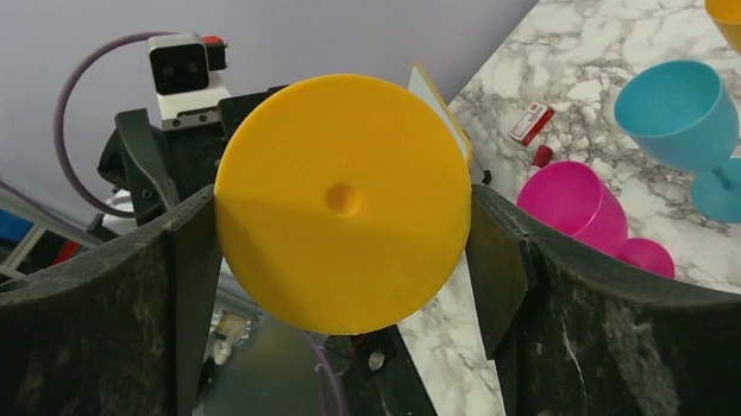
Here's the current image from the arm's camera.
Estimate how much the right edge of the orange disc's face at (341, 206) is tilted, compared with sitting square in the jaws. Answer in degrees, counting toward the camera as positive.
-2
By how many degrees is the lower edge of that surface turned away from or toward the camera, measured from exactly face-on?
away by 5°
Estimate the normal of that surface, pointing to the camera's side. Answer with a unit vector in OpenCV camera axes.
x=0.05, y=0.09, z=-0.99
